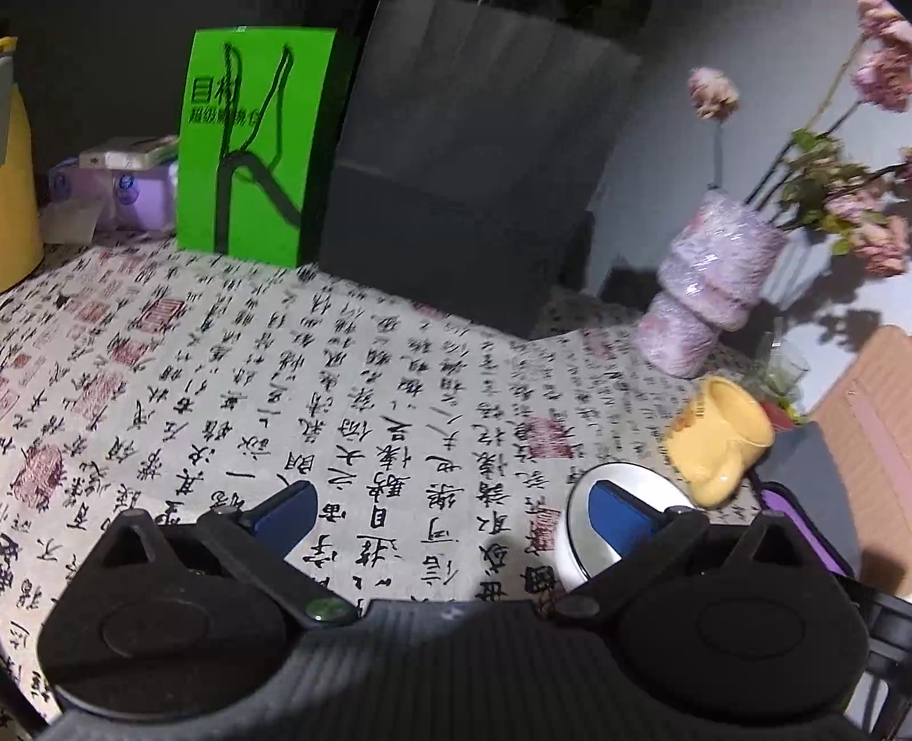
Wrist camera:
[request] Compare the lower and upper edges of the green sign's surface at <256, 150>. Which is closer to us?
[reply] Upper
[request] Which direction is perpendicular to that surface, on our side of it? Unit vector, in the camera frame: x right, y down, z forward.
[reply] (-0.03, 0.60, -0.80)
